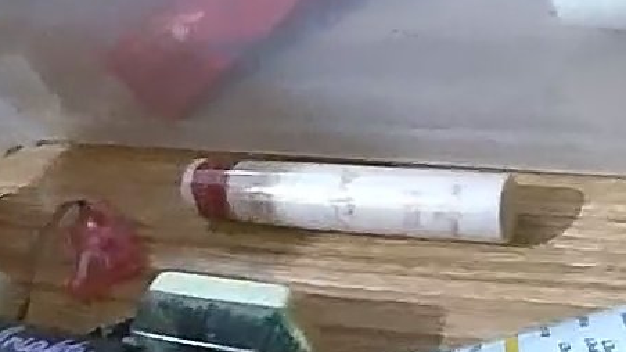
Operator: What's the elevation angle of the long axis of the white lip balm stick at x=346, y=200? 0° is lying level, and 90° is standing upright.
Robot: 1 deg
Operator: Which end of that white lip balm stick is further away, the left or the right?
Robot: Left
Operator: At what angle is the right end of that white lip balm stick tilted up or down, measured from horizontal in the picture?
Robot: Down by 5 deg
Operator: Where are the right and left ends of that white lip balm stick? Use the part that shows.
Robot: x=514, y=212 and x=180, y=186
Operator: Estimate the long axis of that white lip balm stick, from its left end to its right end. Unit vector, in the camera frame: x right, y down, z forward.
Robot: (0.86, 0.06, -0.50)
